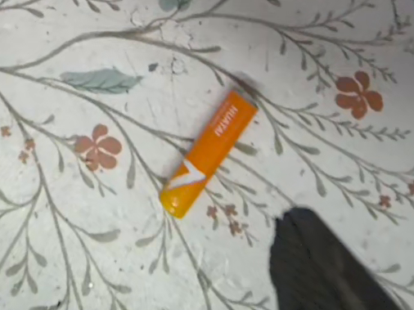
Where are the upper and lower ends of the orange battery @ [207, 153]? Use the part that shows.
[244, 96] and [169, 212]

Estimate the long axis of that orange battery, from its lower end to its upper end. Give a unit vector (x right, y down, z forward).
[0.58, -0.78, -0.25]

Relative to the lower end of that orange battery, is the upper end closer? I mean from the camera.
Yes.

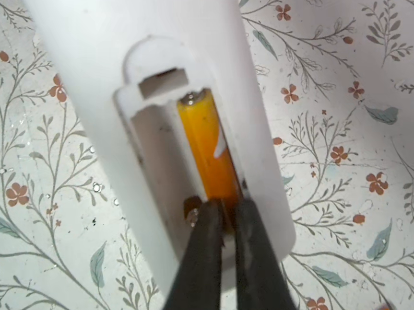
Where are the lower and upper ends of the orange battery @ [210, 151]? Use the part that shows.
[231, 215] and [191, 92]

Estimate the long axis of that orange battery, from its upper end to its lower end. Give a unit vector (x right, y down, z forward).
[0.31, 0.78, 0.54]

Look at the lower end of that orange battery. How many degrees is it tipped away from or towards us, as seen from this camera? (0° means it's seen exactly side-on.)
Away by 34°.

